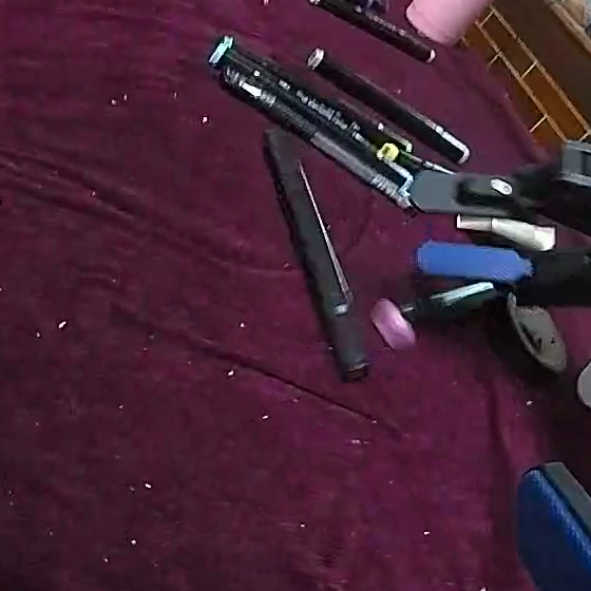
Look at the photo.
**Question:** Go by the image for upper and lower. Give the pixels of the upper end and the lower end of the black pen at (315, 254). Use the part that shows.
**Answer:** (272, 128) and (356, 380)

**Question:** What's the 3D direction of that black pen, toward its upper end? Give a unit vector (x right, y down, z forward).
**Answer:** (-0.25, -0.83, 0.49)

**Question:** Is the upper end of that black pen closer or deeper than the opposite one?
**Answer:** deeper

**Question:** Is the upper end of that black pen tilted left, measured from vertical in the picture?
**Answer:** yep

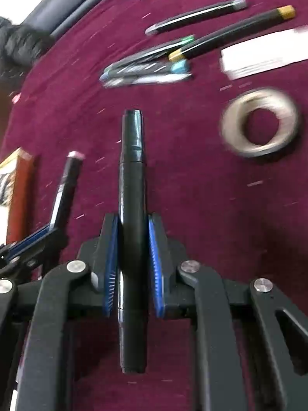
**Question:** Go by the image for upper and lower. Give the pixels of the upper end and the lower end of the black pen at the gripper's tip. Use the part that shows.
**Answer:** (132, 109) and (135, 372)

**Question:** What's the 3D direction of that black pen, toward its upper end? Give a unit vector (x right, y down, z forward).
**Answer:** (-0.04, -0.97, 0.24)

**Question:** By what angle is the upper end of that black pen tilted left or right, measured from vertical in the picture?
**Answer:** 1° left

